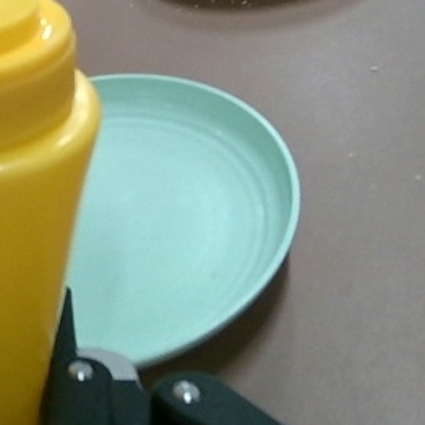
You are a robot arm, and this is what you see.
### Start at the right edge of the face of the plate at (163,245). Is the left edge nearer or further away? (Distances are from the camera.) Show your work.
Normal (right, down, forward): (-0.07, -0.70, -0.71)
Result: Further away

